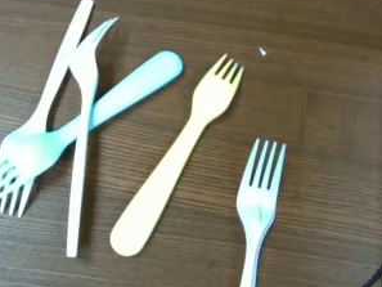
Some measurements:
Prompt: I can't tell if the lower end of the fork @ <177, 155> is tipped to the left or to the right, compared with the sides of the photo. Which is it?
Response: left

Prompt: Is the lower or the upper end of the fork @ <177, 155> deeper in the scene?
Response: upper

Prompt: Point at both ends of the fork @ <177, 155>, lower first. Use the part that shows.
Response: <119, 253> and <234, 60>

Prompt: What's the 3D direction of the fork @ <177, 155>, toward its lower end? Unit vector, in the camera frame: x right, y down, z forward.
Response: [-0.49, 0.82, -0.29]

